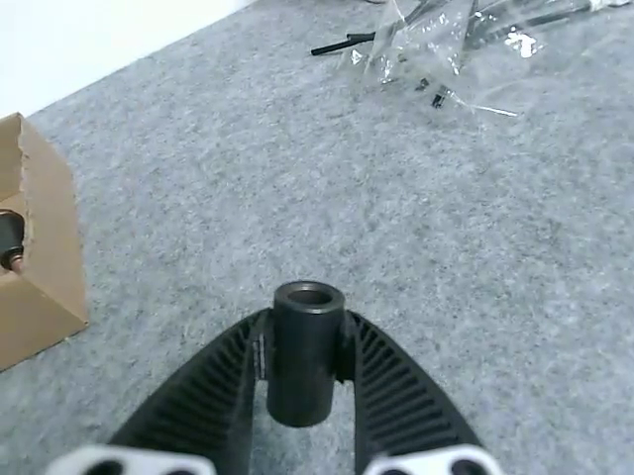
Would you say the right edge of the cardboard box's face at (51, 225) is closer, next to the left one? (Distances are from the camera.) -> Nope
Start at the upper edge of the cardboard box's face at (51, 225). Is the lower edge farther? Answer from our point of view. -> Nope
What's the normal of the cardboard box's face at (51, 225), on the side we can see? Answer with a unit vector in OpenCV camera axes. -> (0.89, -0.44, 0.11)
